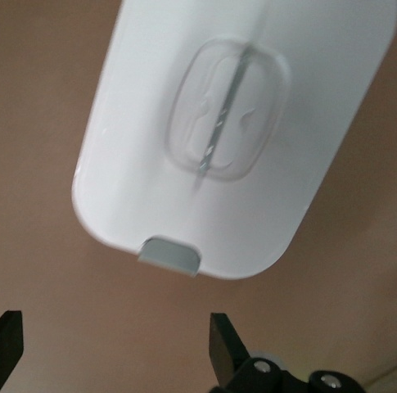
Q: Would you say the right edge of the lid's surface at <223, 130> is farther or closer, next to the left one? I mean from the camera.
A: farther
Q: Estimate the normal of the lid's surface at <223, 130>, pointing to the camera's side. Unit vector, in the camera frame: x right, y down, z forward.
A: (0.18, 0.26, -0.95)
